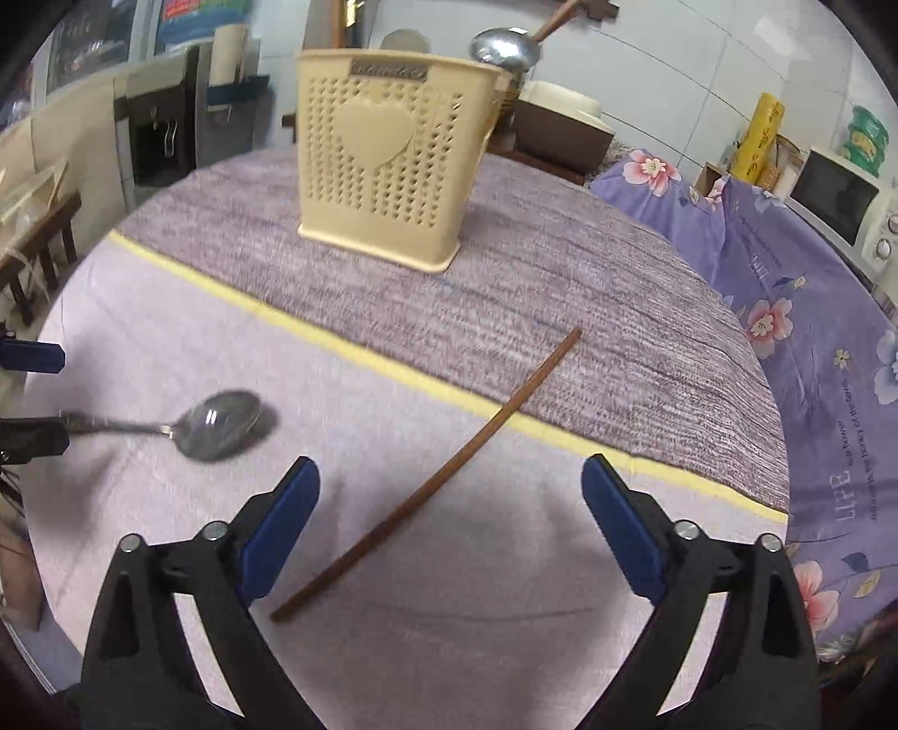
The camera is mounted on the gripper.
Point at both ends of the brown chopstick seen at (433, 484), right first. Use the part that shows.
(581, 329) and (273, 621)
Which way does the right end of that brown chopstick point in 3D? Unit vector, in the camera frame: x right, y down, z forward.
[0.64, -0.48, 0.59]
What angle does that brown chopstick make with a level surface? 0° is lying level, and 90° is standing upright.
0°
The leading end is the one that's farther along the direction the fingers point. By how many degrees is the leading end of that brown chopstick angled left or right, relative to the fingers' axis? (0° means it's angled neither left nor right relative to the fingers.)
43° right
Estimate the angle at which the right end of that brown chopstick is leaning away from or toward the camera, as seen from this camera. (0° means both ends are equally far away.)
33° away from the camera
